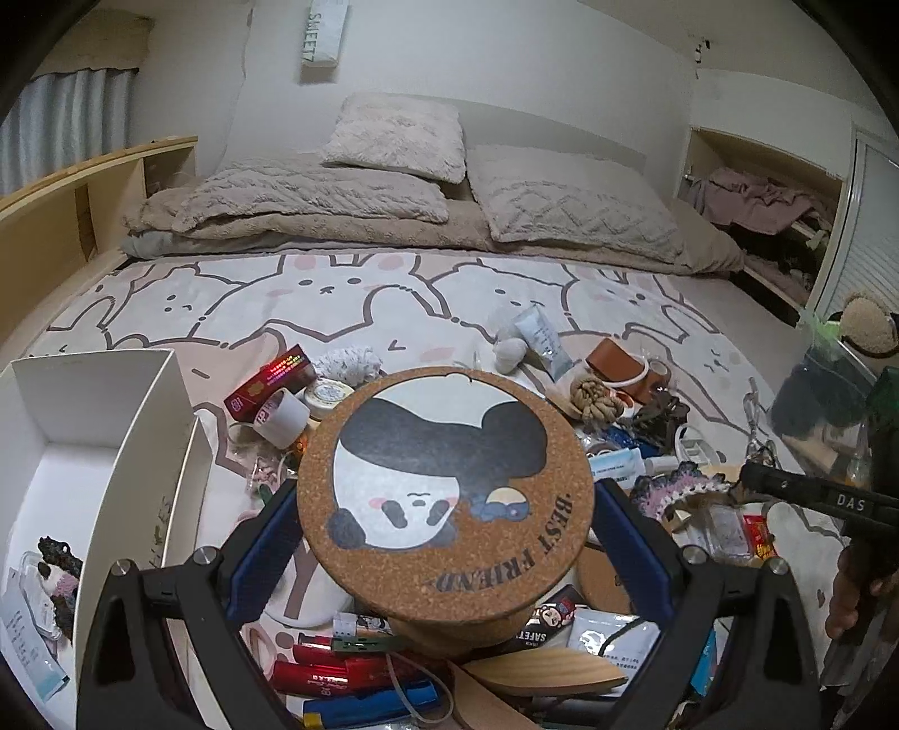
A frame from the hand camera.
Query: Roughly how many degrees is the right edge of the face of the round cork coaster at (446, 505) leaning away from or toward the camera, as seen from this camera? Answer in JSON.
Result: {"direction": "away", "degrees": 2}
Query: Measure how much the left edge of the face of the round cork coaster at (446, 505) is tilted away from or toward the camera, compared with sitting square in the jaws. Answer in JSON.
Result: {"direction": "toward", "degrees": 1}
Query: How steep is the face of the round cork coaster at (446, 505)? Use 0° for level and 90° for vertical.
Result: 4°
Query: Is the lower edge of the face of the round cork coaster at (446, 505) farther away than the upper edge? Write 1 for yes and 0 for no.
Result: 0
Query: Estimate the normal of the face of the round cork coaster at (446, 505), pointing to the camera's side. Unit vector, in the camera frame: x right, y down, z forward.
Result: [0.04, -0.77, -0.64]
